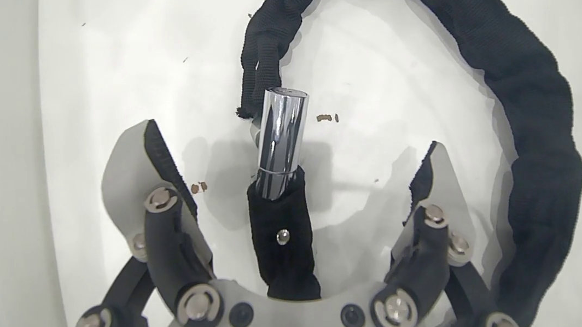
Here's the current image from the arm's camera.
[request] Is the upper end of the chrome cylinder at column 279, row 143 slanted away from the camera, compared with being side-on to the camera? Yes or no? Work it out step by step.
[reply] Ends: upper column 288, row 88; lower column 270, row 200
Axis, lower to upper (right, down, forward): x=0.16, y=-0.93, z=-0.33
Result: No
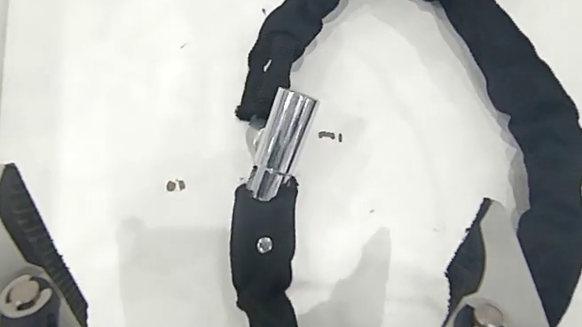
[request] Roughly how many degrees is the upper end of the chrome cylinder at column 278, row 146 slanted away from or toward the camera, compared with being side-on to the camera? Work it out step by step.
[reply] Ends: upper column 301, row 93; lower column 256, row 199
Axis, lower to upper (right, down, forward): x=0.39, y=-0.91, z=-0.14
Result: 7 deg toward the camera
